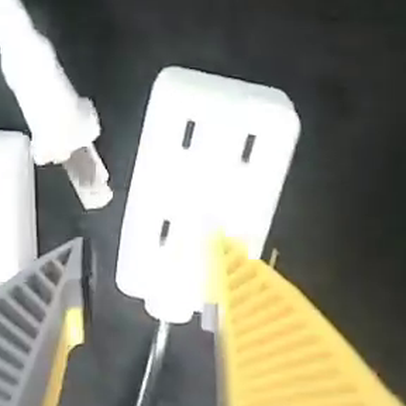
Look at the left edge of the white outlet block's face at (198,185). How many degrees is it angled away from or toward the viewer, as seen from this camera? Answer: Away from the viewer by 2°
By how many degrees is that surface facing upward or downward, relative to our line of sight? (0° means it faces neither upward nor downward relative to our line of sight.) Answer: Downward by 19°
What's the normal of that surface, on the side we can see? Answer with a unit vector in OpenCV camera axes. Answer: [-0.03, 0.35, -0.94]
